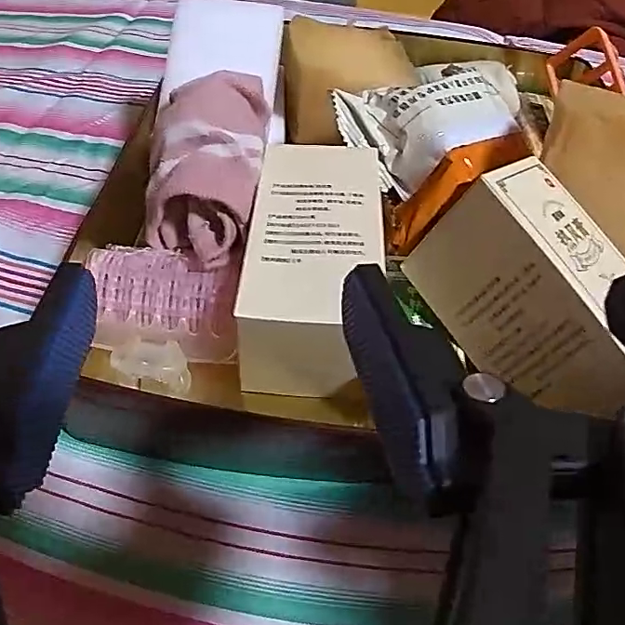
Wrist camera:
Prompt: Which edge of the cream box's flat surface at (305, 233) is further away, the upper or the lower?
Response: the upper edge

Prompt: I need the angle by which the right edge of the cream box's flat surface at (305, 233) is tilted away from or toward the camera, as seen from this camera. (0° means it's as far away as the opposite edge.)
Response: 0 degrees

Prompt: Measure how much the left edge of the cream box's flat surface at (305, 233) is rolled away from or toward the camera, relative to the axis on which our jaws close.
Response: away from the camera by 7 degrees

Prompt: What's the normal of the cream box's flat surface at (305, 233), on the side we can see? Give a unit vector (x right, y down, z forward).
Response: x=0.01, y=-0.59, z=-0.80

